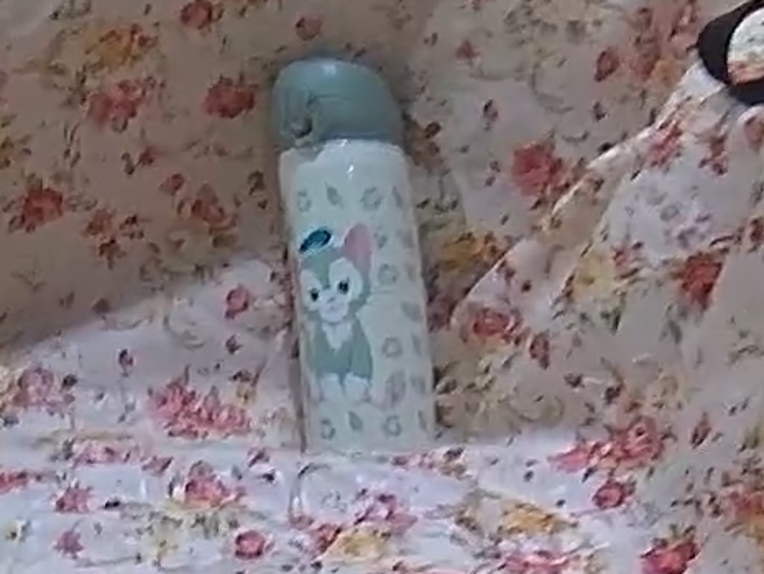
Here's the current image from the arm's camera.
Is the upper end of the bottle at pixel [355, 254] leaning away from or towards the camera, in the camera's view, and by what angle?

5° away

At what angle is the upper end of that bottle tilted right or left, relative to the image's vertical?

8° left

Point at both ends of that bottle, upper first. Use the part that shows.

[320, 56] and [378, 456]

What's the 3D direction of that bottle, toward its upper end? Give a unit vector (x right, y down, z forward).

x=-0.08, y=-0.99, z=0.06

